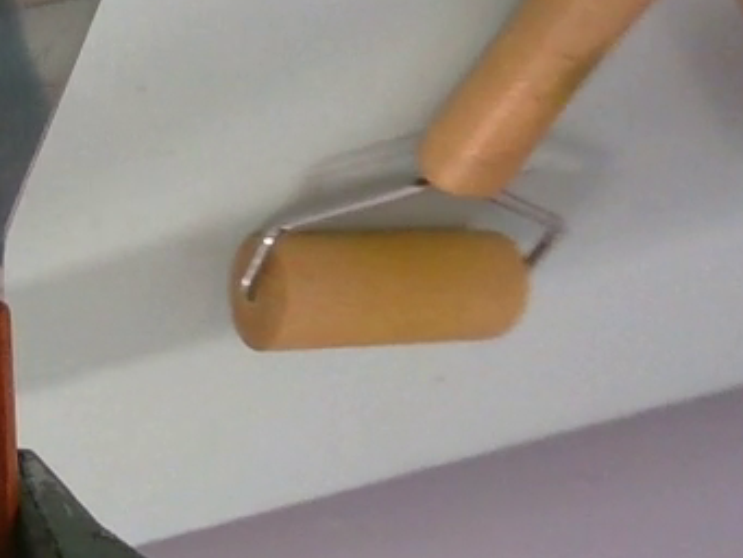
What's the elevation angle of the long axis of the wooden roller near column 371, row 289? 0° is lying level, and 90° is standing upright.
0 degrees
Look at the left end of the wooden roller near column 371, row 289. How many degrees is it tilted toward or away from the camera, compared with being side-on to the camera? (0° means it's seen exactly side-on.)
Toward the camera by 35 degrees
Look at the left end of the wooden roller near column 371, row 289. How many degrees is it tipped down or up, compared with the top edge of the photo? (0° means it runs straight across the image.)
Down by 3 degrees
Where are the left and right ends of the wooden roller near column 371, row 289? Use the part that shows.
column 231, row 296 and column 529, row 282
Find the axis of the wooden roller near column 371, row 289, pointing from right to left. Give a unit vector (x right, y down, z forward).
[-0.83, 0.03, -0.56]
